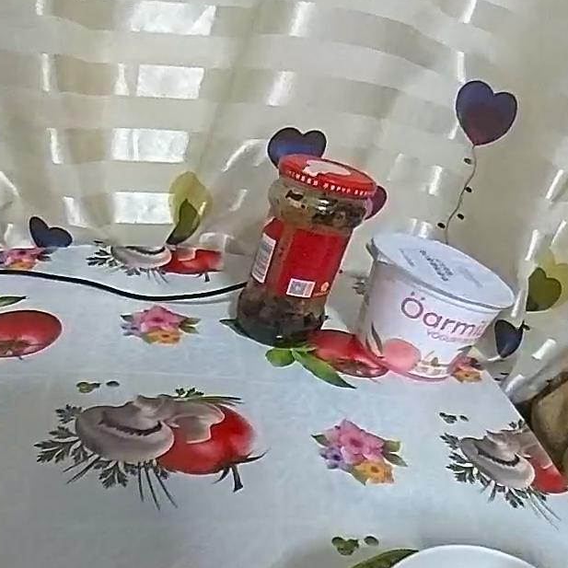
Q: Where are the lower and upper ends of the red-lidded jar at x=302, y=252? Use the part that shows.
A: x=275, y=345 and x=332, y=160
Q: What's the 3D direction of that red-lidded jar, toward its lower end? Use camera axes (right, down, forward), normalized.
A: x=-0.23, y=0.88, z=0.41
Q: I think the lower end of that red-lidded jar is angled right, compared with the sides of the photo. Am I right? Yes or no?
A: No
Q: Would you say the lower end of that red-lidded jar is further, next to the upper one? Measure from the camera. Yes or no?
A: Yes
